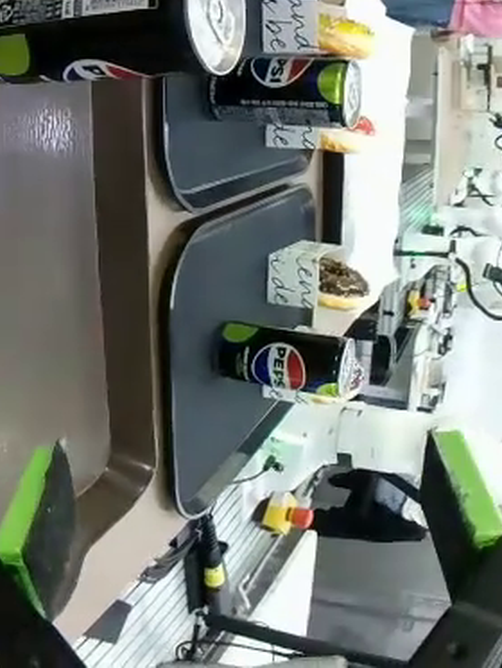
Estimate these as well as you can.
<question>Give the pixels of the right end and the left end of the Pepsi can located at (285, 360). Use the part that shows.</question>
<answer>(354, 370) and (216, 349)</answer>
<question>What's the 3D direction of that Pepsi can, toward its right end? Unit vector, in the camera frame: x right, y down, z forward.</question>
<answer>x=0.92, y=0.13, z=-0.36</answer>
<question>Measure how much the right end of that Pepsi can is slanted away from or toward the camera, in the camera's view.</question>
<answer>toward by 18°</answer>
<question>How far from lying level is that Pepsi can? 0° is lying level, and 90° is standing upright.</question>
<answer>89°</answer>
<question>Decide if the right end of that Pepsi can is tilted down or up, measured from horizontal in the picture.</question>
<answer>down</answer>
